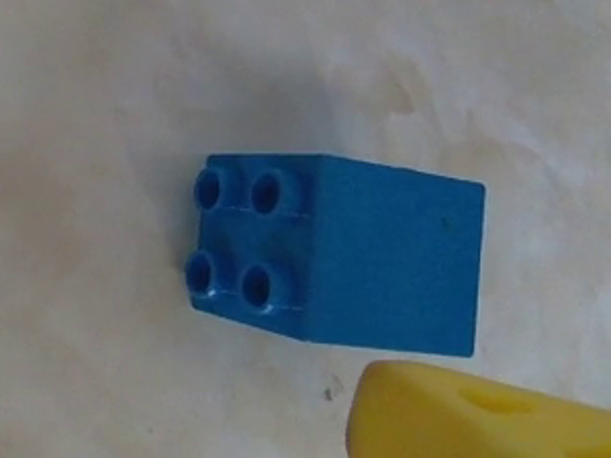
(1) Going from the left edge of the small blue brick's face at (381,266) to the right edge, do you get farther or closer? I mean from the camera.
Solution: Farther
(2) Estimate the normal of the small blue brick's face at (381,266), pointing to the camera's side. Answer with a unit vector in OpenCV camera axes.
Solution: x=0.67, y=0.07, z=-0.74
